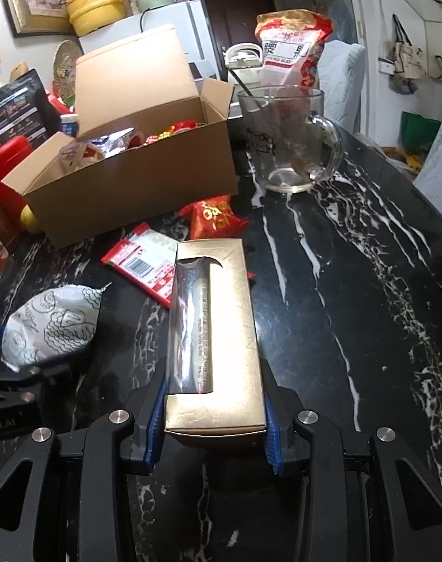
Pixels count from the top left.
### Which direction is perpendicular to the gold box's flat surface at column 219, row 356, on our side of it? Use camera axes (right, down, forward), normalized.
[-0.11, -0.68, -0.72]

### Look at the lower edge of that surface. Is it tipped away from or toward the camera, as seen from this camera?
toward

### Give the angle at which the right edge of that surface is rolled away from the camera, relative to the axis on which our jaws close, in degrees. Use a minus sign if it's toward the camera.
-8

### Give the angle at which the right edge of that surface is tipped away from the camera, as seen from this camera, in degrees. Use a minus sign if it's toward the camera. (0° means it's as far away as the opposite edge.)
-7

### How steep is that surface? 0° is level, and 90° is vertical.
4°

